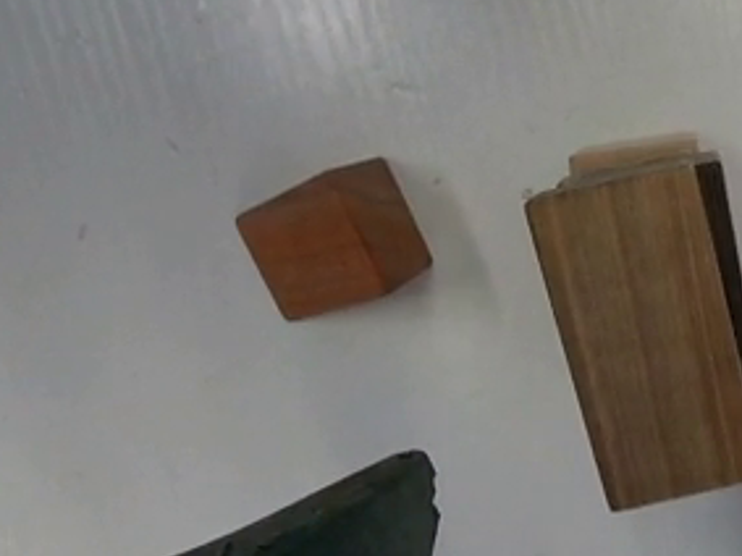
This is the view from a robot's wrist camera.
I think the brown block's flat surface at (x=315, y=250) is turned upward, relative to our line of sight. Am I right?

no

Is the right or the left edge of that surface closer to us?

right

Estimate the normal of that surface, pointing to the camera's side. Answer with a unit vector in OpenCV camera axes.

[-0.80, 0.41, -0.45]

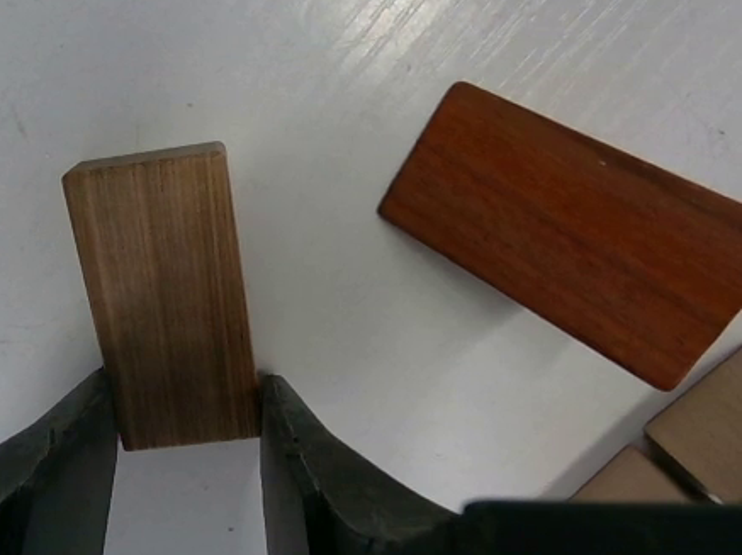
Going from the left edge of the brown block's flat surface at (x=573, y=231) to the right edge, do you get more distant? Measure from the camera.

no

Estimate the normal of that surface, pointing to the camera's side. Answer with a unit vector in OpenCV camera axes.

[-0.44, -0.05, -0.90]

